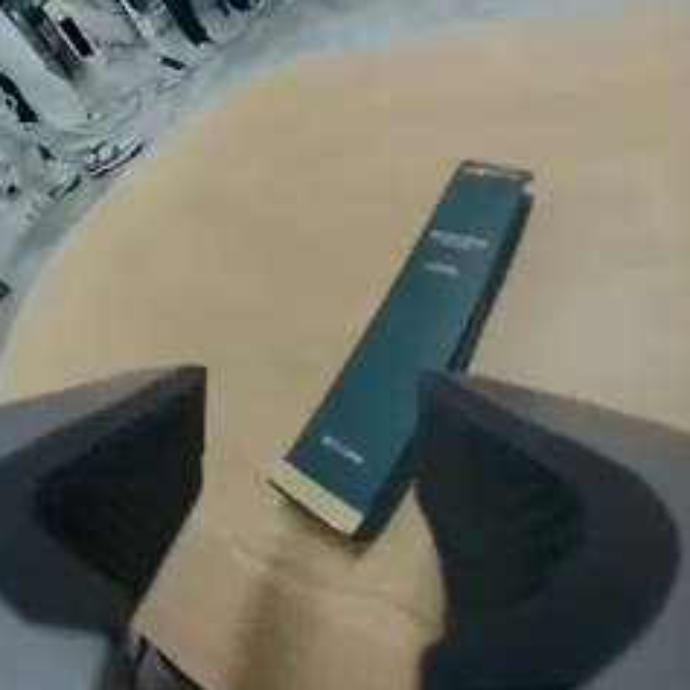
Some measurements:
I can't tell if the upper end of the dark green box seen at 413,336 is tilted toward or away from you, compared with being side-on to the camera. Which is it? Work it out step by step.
Ends: upper 499,161; lower 308,513
Axis, lower to upper (right, down, forward): [0.52, -0.83, 0.19]
Result: Away from me.
